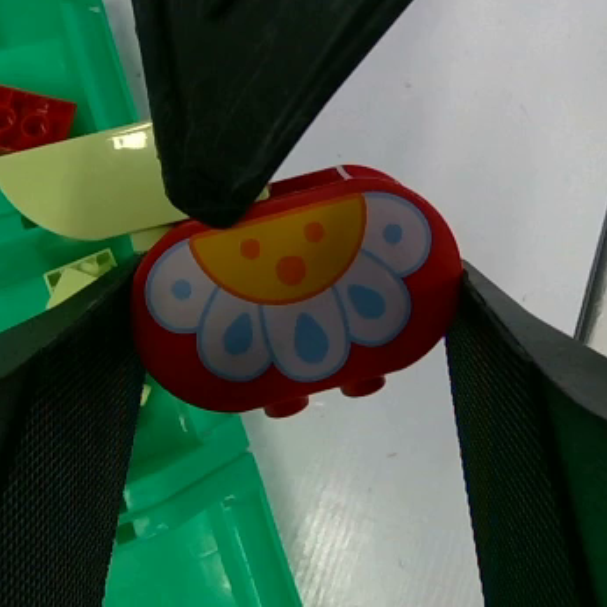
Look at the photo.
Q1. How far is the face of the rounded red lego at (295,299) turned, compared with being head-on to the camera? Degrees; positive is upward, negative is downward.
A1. -12

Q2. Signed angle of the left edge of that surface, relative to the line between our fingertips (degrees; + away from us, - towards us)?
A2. -6

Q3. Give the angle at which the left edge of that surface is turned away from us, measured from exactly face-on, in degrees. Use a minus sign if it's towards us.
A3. -3

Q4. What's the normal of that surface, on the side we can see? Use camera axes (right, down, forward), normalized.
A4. x=0.07, y=0.21, z=-0.98

